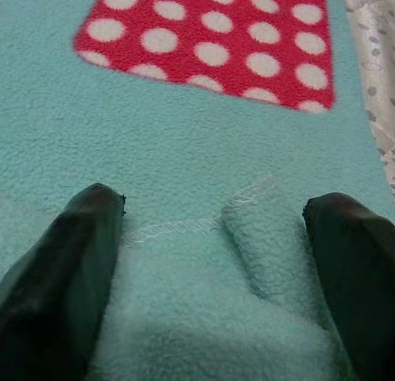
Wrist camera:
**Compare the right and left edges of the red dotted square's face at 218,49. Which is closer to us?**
left

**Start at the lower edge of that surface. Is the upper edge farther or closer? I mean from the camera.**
farther

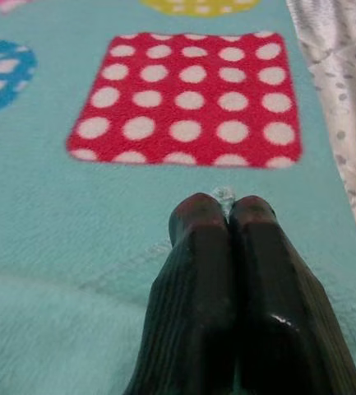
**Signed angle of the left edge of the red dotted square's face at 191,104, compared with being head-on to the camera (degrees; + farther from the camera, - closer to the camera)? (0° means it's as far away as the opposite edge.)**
1

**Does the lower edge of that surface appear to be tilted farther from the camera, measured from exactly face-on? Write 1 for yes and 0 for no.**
0

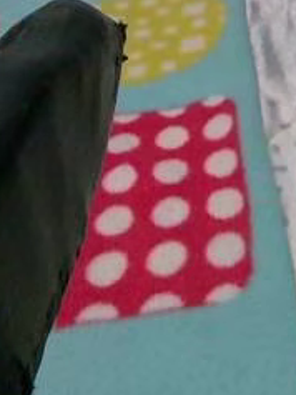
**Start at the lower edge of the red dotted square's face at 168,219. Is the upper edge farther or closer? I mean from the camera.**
farther

